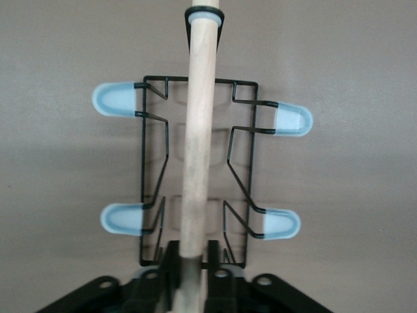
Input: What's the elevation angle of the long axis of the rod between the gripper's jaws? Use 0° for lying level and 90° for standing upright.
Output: 2 deg
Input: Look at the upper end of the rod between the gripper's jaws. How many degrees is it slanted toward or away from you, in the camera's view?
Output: 7 deg toward
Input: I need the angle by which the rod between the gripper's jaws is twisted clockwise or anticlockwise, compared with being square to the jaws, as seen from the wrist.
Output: 5 deg clockwise
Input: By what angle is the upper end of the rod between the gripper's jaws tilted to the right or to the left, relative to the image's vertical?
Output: 3 deg right
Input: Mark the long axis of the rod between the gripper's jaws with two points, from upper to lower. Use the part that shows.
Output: (205, 18) and (188, 312)
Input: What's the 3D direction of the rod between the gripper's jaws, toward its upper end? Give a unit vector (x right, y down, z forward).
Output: x=0.06, y=-1.00, z=-0.06
